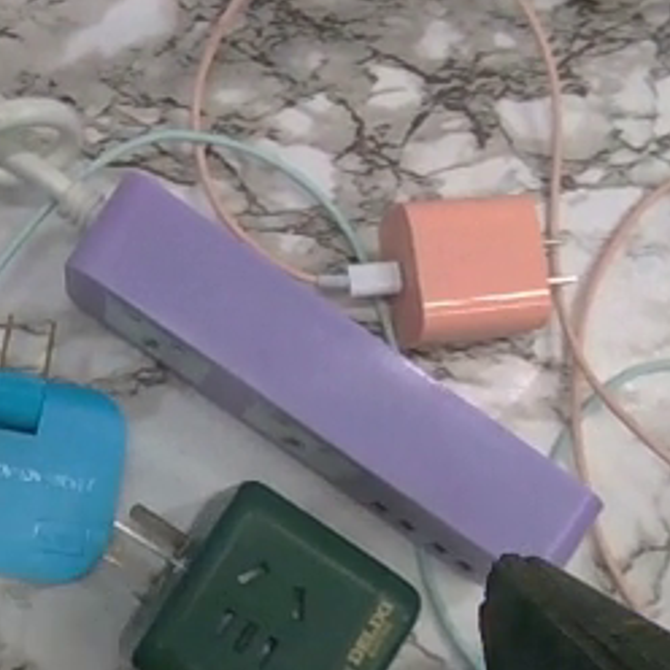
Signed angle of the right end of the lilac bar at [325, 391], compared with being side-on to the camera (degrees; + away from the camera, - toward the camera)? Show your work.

Ends: right [568, 557]; left [88, 229]
Axis, left to right (right, down, forward): x=0.82, y=0.57, z=0.08
Result: 6

